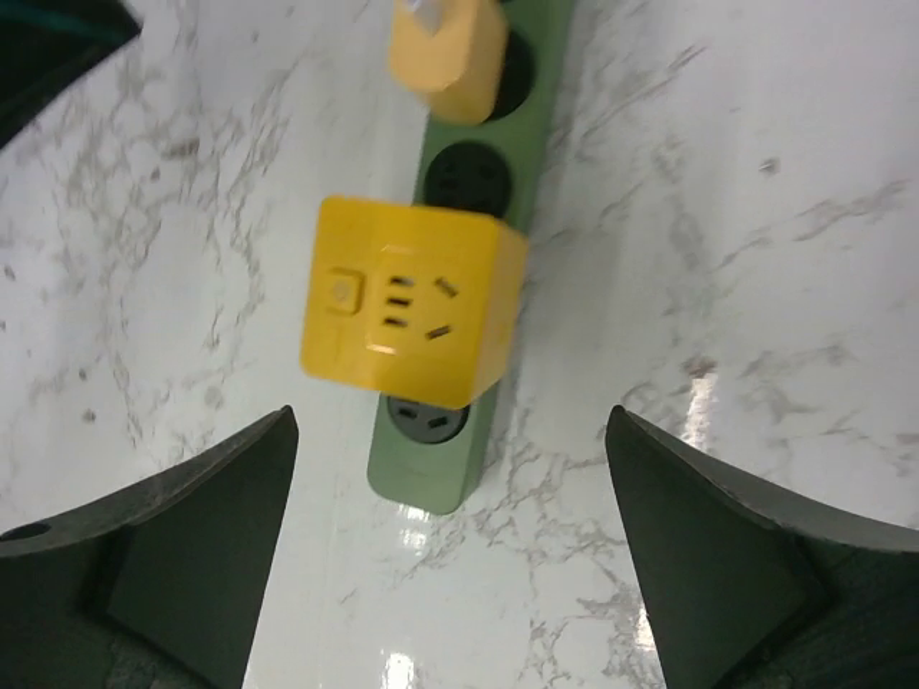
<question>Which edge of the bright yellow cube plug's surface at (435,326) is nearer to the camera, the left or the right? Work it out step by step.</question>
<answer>Normal (right, down, forward): (-0.25, 0.10, -0.96)
Result: Right.</answer>
